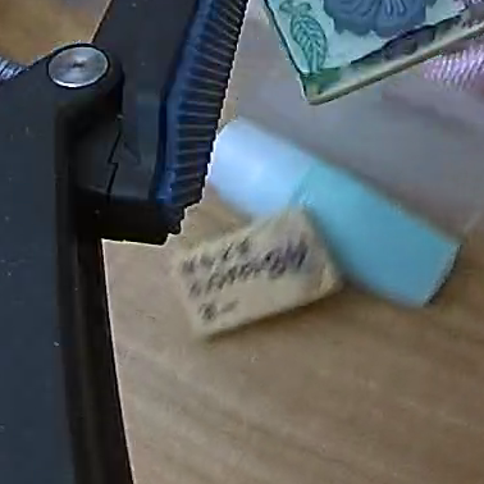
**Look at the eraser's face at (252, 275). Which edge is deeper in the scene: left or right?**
left

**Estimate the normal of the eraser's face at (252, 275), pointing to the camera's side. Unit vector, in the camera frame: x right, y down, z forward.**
[-0.30, -0.04, -0.95]

